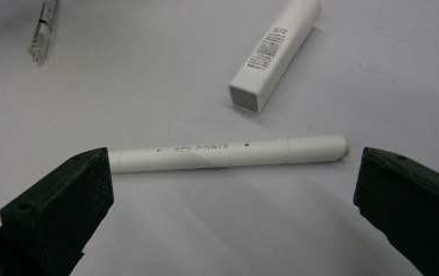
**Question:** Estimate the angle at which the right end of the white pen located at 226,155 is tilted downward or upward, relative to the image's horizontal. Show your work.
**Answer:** Ends: right 349,147; left 109,163
Result: up by 4 degrees

